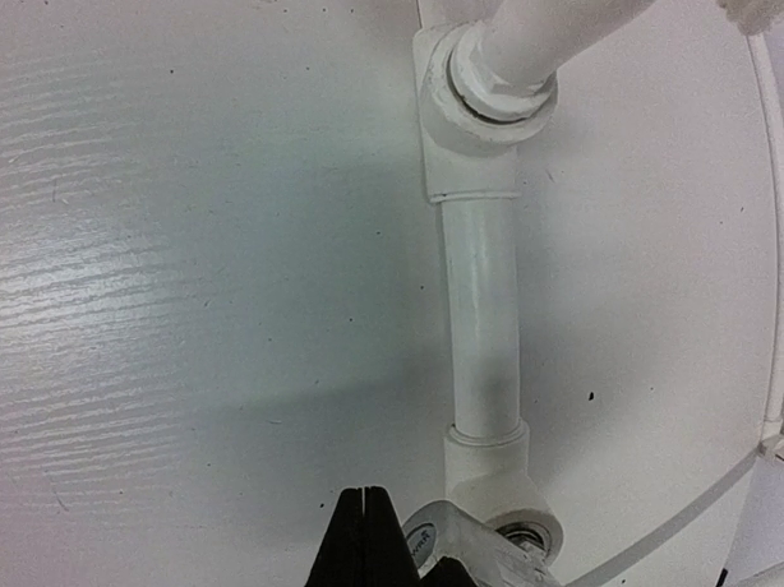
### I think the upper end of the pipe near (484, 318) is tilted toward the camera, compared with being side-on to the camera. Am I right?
Yep

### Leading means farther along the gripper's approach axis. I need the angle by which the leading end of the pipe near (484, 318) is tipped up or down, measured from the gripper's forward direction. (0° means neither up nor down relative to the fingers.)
69 degrees up

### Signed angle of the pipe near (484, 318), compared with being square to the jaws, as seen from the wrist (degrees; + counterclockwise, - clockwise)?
7

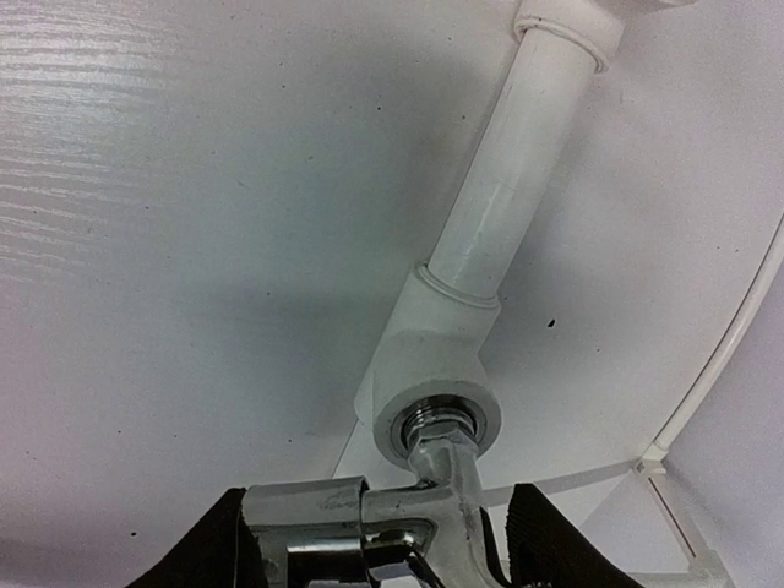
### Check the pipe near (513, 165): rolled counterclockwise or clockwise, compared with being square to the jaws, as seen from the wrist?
Clockwise

